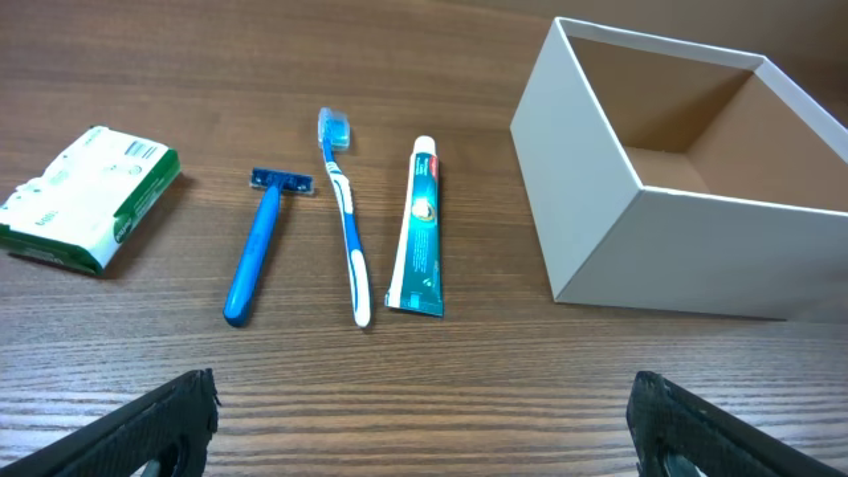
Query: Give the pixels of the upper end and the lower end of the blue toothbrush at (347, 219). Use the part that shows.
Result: (325, 107) and (368, 326)
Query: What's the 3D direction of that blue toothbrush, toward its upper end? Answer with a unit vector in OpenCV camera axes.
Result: x=-0.25, y=-0.76, z=0.59
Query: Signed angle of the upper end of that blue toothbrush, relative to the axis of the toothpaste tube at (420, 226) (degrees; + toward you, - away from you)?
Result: -8
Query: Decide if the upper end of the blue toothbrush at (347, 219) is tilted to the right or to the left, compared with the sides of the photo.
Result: to the left
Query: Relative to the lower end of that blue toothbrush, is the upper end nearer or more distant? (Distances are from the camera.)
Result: more distant
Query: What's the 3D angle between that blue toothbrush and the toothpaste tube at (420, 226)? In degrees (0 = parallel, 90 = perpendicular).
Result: 18 degrees
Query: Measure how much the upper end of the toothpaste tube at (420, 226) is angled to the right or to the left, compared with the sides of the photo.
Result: to the right by 4 degrees
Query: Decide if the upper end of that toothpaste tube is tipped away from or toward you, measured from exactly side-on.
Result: away from me
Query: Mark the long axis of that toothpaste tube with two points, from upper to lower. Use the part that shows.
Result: (426, 137) and (414, 314)
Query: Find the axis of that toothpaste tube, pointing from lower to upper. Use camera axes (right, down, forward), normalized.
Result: x=0.05, y=-0.84, z=0.53
